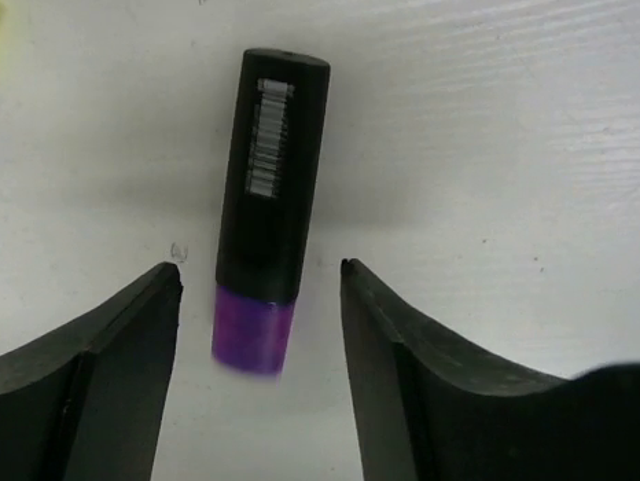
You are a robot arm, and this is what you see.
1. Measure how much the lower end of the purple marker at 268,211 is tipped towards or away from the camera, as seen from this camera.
25° away.
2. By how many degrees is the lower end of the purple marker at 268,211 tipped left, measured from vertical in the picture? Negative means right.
7
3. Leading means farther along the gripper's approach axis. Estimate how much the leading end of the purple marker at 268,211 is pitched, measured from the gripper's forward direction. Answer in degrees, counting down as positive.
-62
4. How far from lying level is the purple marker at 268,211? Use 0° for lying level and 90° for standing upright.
6°.
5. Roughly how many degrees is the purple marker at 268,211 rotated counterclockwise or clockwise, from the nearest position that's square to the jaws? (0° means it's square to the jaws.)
8° clockwise.
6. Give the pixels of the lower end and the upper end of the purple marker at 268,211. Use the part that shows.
249,372 and 287,52
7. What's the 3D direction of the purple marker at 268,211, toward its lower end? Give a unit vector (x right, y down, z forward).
[-0.14, 0.89, 0.42]
